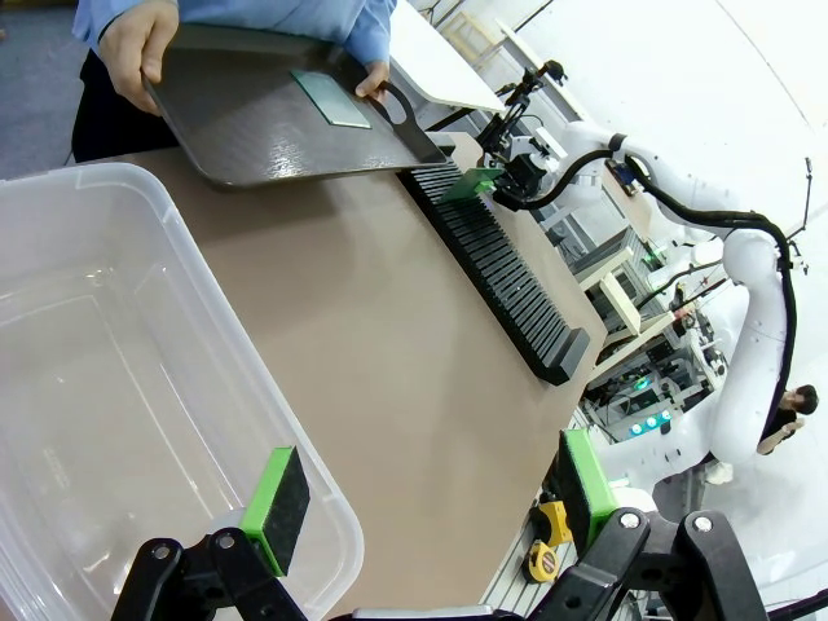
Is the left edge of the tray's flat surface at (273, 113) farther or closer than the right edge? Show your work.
Normal (right, down, forward): [0.65, -0.50, -0.57]
Result: Closer.

